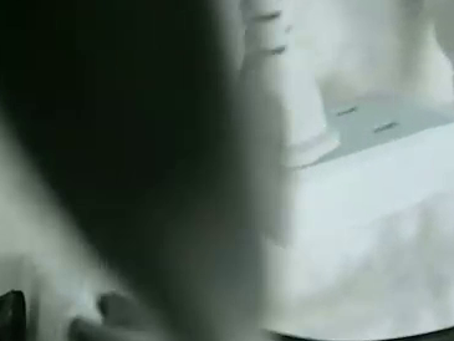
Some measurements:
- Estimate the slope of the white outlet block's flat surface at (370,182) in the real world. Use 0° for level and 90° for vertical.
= 15°.
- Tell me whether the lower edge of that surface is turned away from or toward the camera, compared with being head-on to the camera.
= Away from the camera.
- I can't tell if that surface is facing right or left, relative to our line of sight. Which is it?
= Right.
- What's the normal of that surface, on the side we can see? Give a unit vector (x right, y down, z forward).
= [0.41, 0.17, -0.89]
